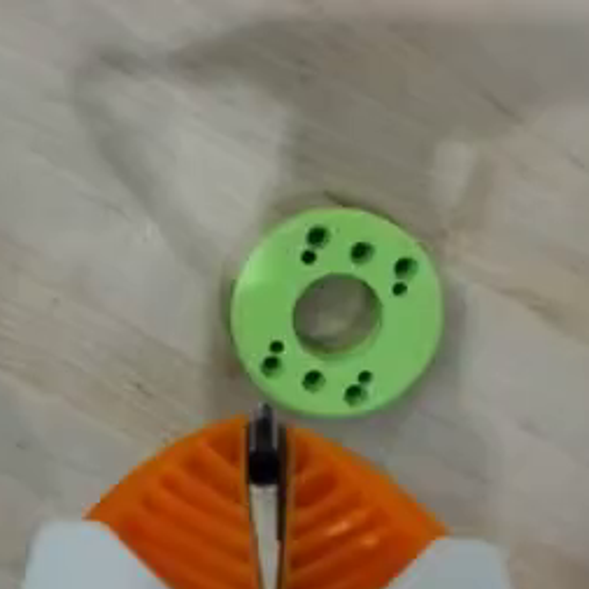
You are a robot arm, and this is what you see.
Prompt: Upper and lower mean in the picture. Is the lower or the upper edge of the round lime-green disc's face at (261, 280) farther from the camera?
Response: the lower edge

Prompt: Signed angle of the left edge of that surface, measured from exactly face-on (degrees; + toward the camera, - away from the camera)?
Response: 1

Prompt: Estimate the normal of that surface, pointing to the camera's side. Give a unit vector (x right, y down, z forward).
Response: (0.05, 0.17, -0.98)

